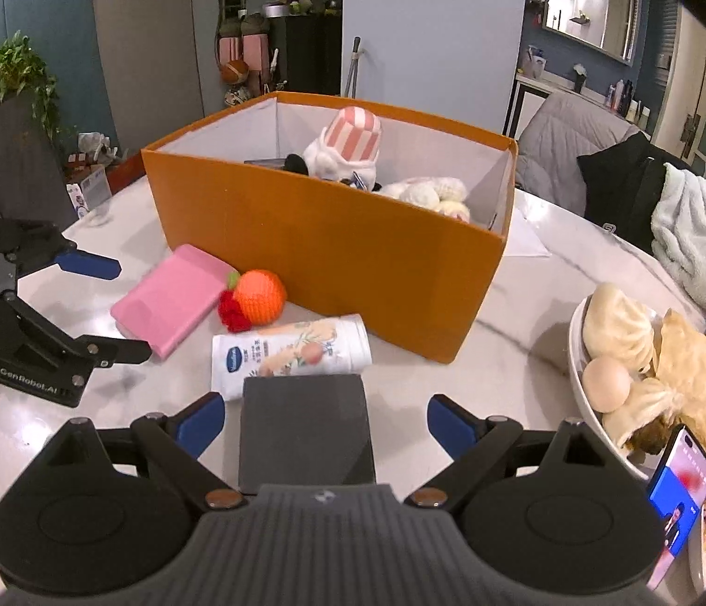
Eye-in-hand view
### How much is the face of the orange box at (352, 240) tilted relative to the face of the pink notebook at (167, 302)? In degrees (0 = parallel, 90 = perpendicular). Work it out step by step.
Normal (right, down, forward): [-0.42, 0.63, -0.65]
Other normal: [0.17, -0.62, -0.76]
Result: 88°.

